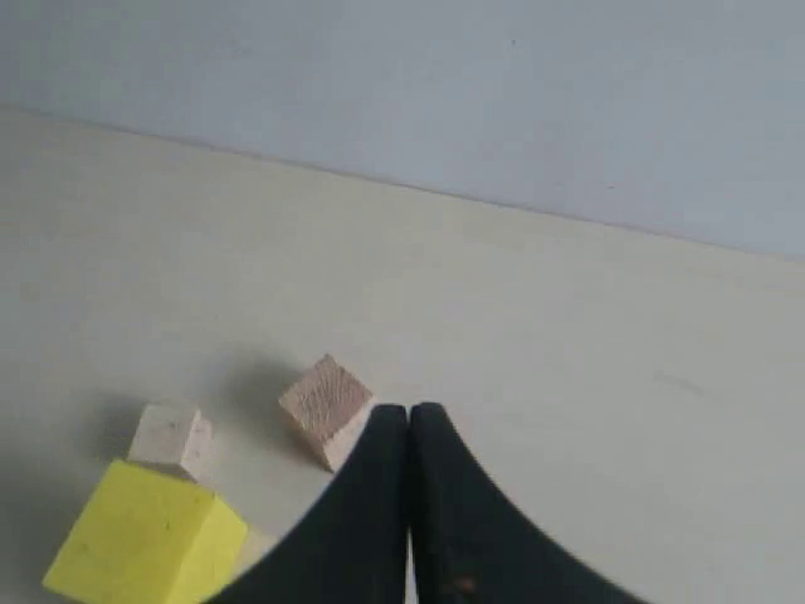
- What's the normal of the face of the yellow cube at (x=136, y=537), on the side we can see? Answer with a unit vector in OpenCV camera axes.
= [-0.08, -0.53, -0.84]
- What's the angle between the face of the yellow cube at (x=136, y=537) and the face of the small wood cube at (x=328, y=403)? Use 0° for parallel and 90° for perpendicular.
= 3°
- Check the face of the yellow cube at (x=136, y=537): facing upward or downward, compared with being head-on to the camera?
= Upward
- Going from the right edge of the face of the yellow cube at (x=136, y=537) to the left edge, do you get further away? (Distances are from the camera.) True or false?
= True
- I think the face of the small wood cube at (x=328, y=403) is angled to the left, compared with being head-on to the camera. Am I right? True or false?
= True
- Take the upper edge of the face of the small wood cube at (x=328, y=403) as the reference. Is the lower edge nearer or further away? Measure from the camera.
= Nearer
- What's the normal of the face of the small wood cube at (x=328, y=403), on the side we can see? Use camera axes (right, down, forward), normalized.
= [-0.11, -0.57, -0.82]
